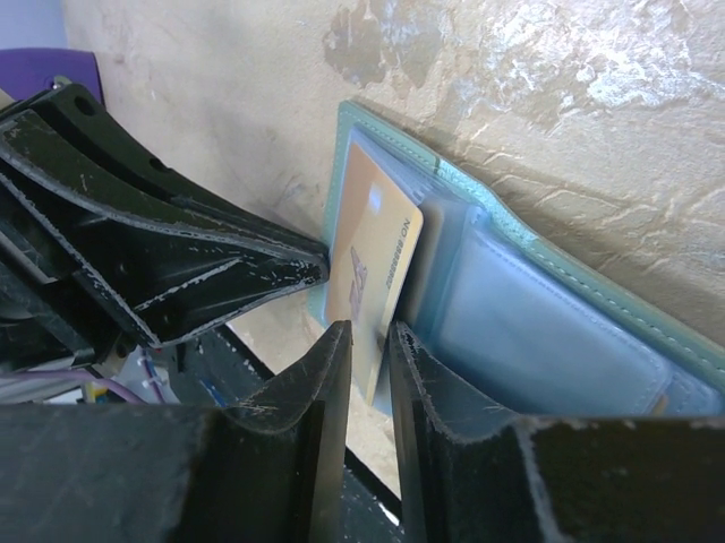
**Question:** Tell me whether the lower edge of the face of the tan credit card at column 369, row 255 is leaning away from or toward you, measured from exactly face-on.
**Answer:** Away from me.

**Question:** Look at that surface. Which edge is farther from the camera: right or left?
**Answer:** The left edge.

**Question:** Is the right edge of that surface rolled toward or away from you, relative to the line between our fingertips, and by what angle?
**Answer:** 63° toward me.

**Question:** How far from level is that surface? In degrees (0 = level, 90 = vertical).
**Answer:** 15°.

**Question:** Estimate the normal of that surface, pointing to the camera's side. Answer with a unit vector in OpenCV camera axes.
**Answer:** (-0.90, 0.09, -0.43)

